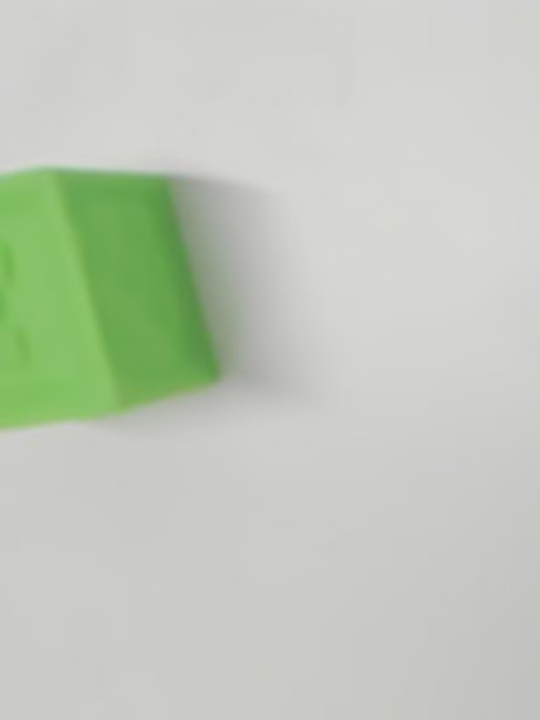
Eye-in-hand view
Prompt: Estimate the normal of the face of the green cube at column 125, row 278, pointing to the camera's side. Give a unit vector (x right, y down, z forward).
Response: [0.90, -0.18, -0.40]

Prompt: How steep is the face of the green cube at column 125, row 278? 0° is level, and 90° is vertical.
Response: 90°

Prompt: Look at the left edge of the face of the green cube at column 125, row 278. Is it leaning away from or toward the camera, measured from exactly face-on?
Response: toward

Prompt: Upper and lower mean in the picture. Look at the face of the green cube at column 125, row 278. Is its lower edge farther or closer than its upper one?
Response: closer

